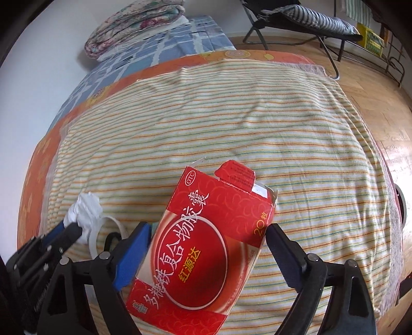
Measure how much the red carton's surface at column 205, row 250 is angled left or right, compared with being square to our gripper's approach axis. right by 2°
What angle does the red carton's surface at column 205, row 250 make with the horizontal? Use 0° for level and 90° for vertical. 11°
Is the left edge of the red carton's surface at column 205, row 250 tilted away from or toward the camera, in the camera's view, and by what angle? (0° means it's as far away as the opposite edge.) toward by 1°
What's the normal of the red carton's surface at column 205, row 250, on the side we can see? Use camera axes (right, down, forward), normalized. x=0.02, y=-0.40, z=-0.92
